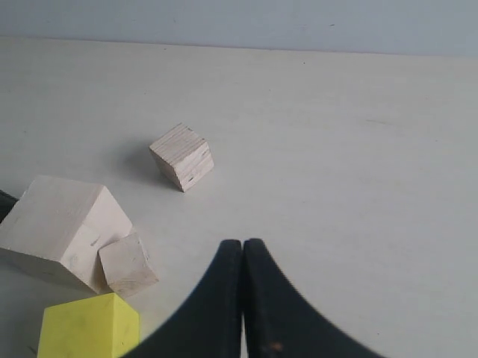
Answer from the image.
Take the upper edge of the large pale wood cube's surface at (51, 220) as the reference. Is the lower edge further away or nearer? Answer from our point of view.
nearer

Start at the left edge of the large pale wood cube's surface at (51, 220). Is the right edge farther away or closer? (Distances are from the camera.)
closer

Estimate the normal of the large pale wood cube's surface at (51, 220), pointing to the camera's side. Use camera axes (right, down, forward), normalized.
[-0.11, -0.59, -0.80]

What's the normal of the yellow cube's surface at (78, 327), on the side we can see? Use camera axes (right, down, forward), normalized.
[-0.13, -0.59, -0.79]

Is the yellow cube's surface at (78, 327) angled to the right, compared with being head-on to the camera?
no

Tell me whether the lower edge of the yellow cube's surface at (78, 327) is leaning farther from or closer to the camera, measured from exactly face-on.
closer

